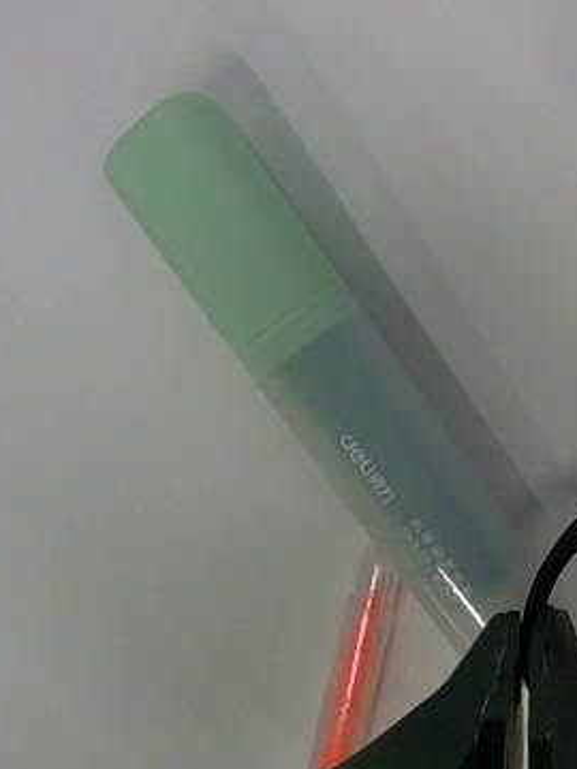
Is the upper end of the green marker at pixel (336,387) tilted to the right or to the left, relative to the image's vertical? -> to the left
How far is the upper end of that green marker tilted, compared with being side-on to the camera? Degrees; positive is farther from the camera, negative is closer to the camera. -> 16
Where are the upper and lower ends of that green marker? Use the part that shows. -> (137,117) and (504,614)
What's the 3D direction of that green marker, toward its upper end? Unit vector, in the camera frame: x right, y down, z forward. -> x=-0.55, y=-0.79, z=0.28
